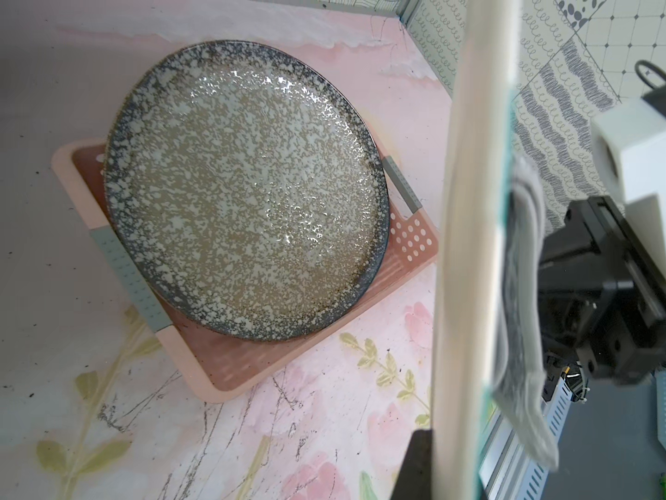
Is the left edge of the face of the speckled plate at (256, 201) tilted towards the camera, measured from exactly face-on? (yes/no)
yes
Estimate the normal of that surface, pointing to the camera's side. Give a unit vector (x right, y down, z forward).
(0.54, -0.02, -0.84)
